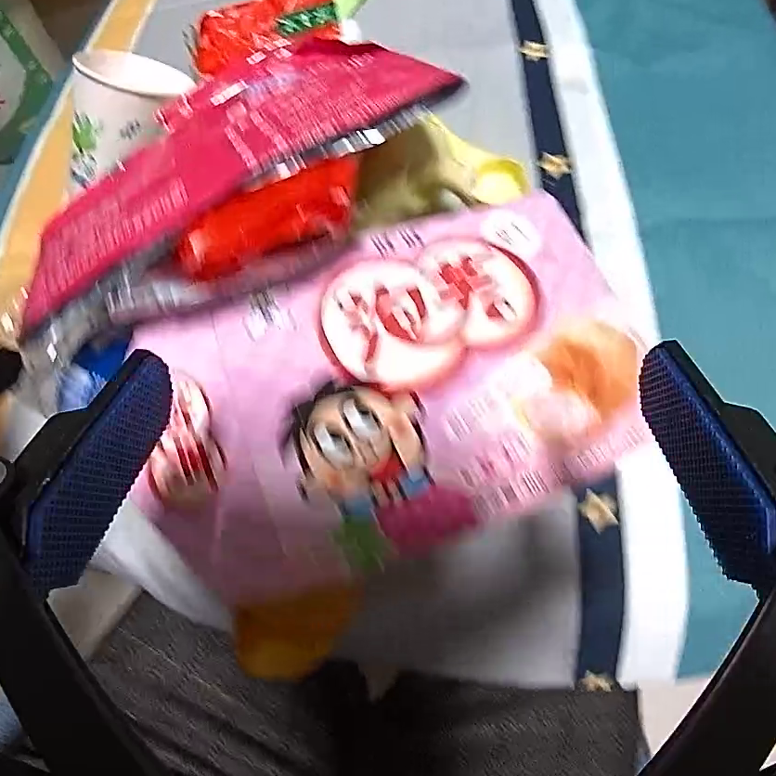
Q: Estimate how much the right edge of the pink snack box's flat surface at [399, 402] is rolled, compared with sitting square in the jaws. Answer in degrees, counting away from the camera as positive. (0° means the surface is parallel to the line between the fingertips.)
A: 8
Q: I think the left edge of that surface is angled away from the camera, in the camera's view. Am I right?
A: no
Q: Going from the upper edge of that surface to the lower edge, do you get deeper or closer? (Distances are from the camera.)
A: closer
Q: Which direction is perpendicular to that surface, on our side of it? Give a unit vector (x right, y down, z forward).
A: x=0.12, y=-0.38, z=-0.92
